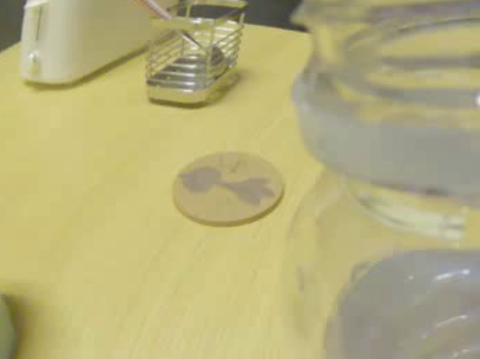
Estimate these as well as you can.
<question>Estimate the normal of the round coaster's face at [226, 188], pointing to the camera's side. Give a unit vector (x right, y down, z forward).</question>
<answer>[-0.04, -0.78, -0.62]</answer>
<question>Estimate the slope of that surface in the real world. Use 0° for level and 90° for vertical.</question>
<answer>1 degree</answer>
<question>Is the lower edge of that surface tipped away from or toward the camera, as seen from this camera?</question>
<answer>toward</answer>
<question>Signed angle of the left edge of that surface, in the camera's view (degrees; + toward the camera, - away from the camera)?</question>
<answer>-6</answer>
